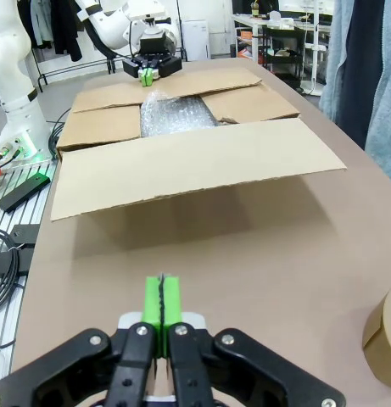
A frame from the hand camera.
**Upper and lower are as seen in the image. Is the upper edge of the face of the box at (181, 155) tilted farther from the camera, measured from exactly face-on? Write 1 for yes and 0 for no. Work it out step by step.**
Normal (right, down, forward): x=-0.04, y=-0.74, z=-0.67
Result: 1

